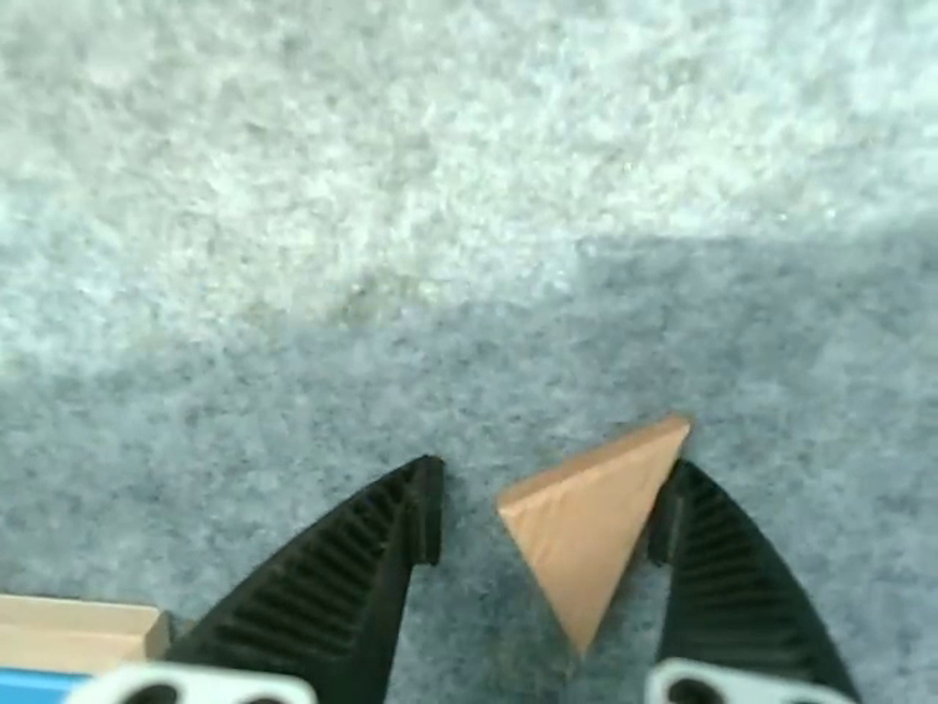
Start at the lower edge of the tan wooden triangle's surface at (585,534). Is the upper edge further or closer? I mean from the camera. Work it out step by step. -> Normal (right, down, forward): (0.04, 0.31, -0.95)
Result: Closer.
